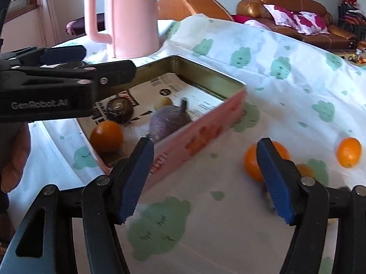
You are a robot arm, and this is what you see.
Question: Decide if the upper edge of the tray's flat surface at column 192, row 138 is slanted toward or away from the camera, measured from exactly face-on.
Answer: toward the camera

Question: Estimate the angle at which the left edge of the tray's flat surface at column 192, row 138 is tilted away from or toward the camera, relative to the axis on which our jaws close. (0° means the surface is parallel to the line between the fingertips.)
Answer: 48 degrees toward the camera

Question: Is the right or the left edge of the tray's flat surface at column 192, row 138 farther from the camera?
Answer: the right edge

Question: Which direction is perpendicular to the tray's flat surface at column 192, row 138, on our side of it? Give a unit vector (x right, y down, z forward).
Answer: x=0.68, y=0.48, z=-0.55

